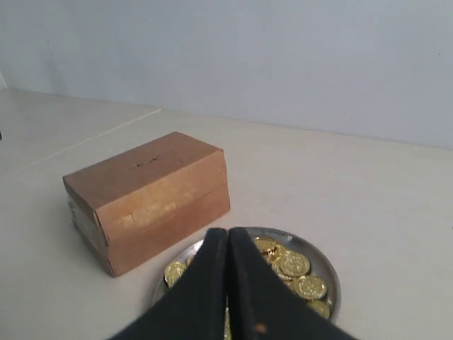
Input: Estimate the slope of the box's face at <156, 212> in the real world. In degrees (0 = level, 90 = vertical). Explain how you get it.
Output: Normal (right, down, forward): [0.63, 0.30, -0.71]
Up: [-0.14, -0.87, -0.46]
Result: 89°
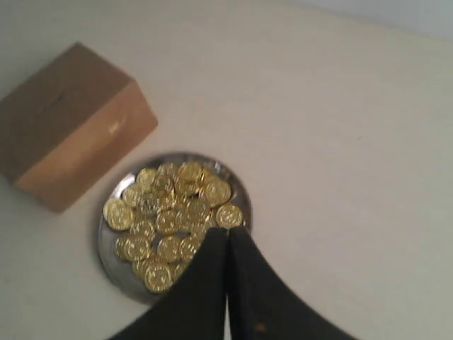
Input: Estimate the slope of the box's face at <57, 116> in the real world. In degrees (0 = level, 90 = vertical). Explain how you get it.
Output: Normal (right, down, forward): [-0.16, -0.47, -0.87]
Up: [-0.16, -0.47, -0.87]
Result: 0°
